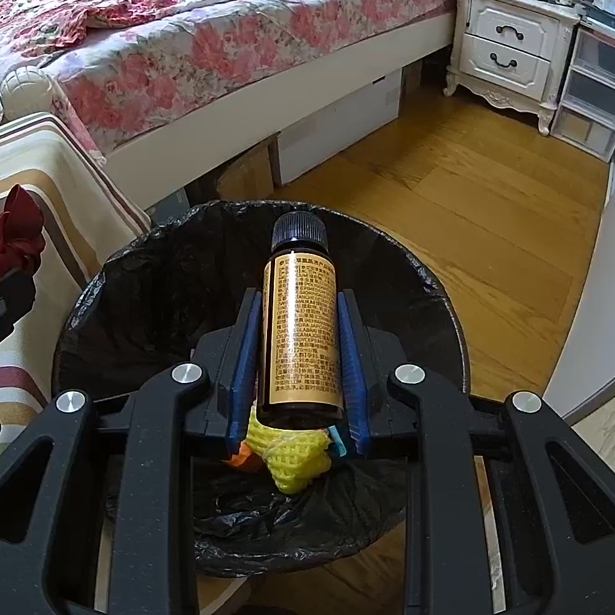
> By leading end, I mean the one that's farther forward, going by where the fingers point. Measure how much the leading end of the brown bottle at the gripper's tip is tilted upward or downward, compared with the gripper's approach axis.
up by 30°
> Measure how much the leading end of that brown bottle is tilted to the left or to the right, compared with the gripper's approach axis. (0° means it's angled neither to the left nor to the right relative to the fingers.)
0°
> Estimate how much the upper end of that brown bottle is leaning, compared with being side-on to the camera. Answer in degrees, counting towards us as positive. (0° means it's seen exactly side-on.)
-31
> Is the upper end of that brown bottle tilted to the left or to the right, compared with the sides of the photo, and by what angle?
0°
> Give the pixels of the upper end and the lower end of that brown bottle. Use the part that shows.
(x=301, y=211) and (x=299, y=429)
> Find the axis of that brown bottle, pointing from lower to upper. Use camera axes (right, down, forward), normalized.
(0.00, -0.87, 0.50)
